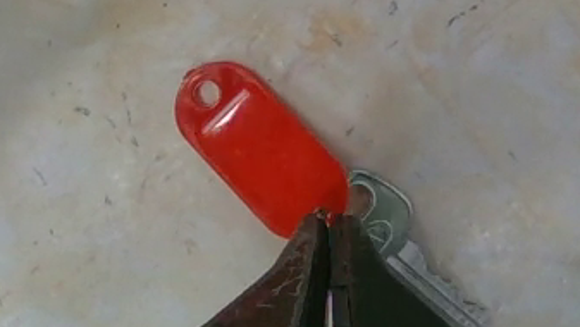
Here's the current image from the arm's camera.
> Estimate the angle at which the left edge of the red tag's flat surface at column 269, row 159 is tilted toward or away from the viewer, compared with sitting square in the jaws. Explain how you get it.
Normal (right, down, forward): (-0.10, 0.11, -0.99)
Line between the fingertips: (1.00, 0.01, -0.08)
Result: Away from the viewer by 1 degree.
